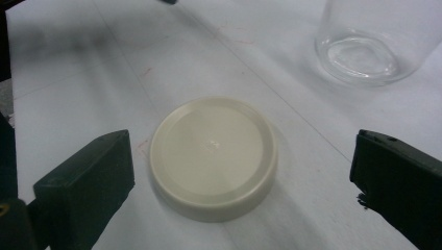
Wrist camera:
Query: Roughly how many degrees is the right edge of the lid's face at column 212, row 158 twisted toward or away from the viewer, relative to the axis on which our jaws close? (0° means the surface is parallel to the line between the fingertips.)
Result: Toward the viewer by 4 degrees
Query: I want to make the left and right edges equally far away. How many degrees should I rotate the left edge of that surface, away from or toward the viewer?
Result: Turn it toward the viewer by 6 degrees
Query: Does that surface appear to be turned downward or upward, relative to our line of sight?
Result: Upward
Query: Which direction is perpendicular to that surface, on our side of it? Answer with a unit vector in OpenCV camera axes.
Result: x=-0.06, y=-0.56, z=-0.82
